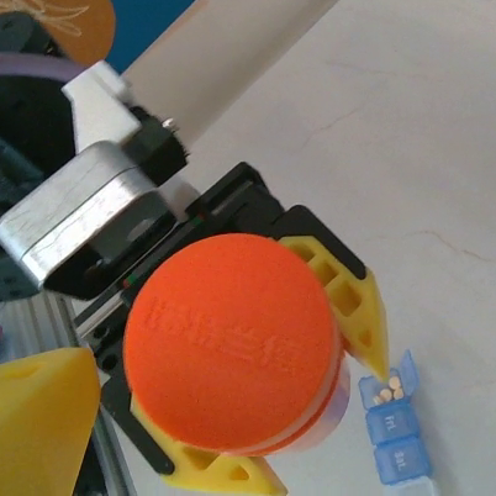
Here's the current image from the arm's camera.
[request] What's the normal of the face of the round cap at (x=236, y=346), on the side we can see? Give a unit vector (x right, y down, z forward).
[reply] [-0.11, -0.31, -0.95]
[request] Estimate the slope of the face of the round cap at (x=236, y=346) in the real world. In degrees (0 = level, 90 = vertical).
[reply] 28°
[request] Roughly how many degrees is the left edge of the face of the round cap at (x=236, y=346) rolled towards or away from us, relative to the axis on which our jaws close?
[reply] away by 1°
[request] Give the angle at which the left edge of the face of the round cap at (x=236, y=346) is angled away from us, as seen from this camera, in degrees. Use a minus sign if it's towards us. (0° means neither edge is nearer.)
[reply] 8
